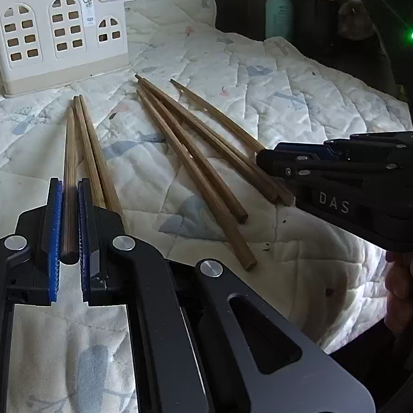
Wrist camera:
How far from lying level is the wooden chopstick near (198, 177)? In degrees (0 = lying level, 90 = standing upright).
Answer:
1 degree
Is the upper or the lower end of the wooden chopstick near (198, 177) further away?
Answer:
upper
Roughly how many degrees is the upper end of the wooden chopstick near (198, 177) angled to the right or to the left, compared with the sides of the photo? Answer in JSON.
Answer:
{"direction": "left", "degrees": 33}
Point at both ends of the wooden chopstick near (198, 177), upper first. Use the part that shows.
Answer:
(136, 90) and (252, 267)
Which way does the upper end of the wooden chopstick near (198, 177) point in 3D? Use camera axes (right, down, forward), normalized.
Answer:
(-0.43, -0.69, 0.57)
